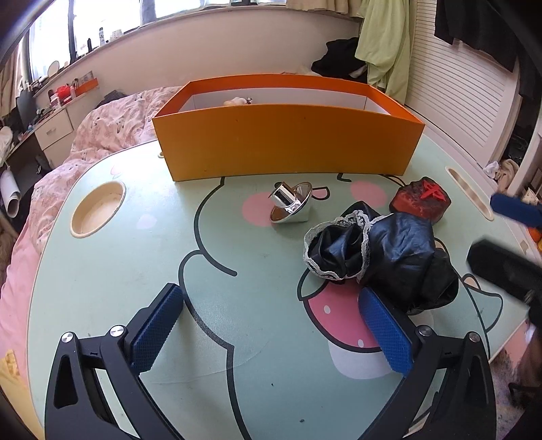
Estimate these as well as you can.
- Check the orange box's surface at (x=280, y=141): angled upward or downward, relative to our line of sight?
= down
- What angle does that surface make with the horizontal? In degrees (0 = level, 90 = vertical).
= 86 degrees
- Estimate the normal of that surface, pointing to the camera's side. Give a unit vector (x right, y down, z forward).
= (0.07, 0.81, -0.59)
